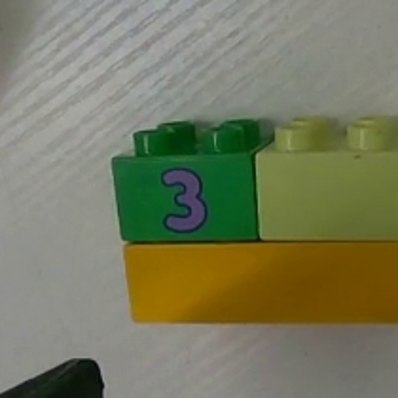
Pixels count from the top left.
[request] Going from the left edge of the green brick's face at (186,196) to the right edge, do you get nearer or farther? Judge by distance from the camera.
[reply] nearer
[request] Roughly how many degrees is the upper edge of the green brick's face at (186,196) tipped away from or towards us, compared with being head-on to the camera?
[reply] towards by 11°
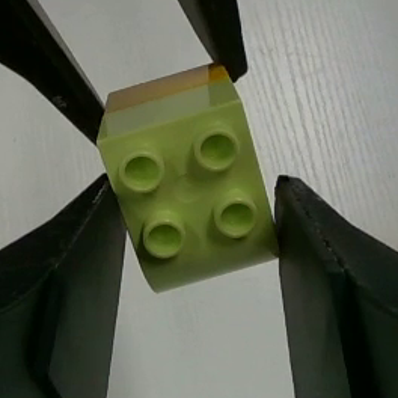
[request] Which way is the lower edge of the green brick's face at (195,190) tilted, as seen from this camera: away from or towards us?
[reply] away
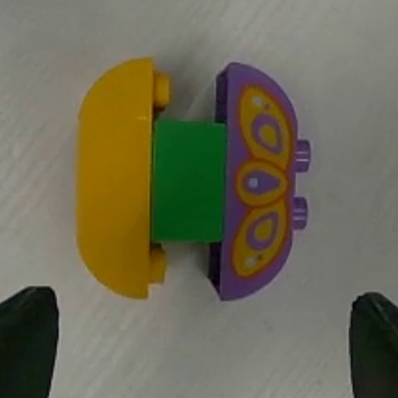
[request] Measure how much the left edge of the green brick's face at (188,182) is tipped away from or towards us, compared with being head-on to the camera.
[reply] towards by 4°
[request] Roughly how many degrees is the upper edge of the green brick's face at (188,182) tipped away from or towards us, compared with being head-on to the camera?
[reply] towards by 3°
